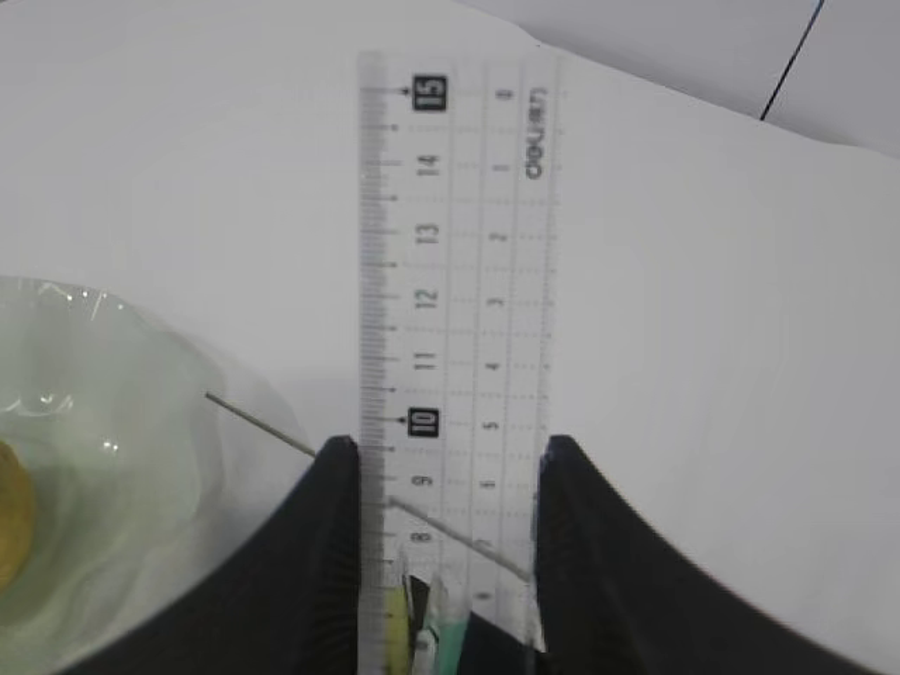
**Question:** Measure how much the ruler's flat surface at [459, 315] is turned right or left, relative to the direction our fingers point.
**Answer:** Left by 3 deg.

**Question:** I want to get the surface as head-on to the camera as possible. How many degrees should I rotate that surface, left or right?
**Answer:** Turn it right by 1 deg.

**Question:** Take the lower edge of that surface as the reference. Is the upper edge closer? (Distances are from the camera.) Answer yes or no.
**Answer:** Yes.

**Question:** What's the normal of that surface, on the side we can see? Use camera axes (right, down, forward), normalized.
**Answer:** (-0.03, 0.25, -0.97)

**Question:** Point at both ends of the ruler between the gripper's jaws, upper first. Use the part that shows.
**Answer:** [458, 54] and [463, 673]

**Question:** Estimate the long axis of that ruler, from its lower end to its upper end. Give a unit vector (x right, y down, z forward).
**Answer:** (-0.01, -0.97, -0.25)

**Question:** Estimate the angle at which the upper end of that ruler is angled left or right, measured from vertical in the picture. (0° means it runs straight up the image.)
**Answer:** 0 deg.

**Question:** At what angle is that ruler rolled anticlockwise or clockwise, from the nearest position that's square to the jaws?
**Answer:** Anticlockwise by 1 deg.

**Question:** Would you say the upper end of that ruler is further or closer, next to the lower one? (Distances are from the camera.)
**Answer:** Closer.

